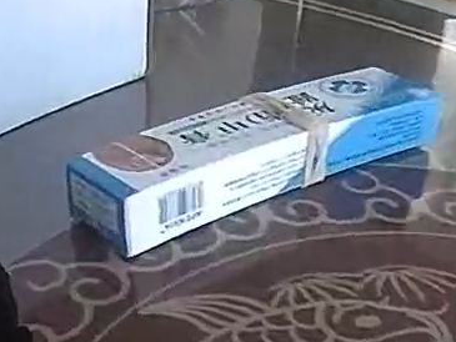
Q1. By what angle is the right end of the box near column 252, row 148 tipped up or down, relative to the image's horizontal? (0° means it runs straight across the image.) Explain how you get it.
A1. Ends: right column 437, row 92; left column 74, row 223
Result: 20 deg up

